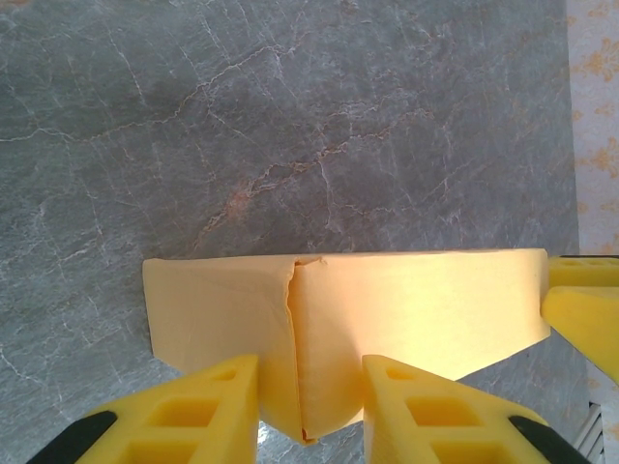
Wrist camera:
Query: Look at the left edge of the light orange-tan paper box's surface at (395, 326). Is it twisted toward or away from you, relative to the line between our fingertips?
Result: Toward
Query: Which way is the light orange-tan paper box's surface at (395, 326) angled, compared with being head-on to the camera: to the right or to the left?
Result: Right
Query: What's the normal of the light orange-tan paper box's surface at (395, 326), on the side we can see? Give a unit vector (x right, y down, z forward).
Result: (0.64, -0.05, -0.76)
